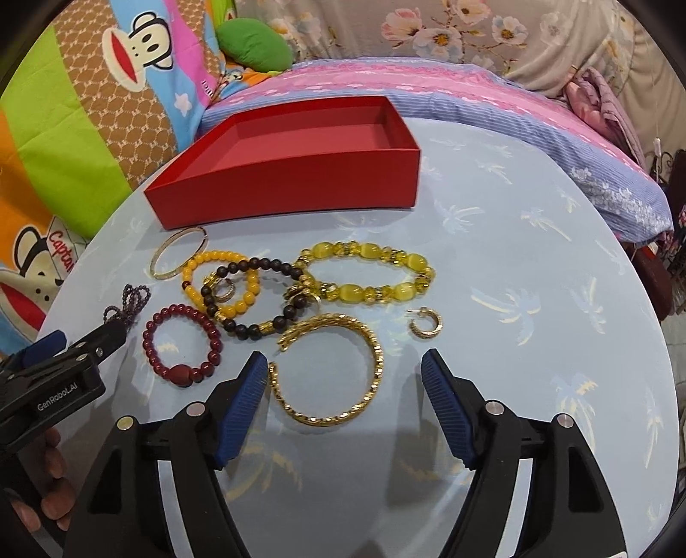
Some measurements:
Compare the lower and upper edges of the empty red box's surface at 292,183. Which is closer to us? Upper
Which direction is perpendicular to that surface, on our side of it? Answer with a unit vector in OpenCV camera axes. x=-0.03, y=0.78, z=-0.62
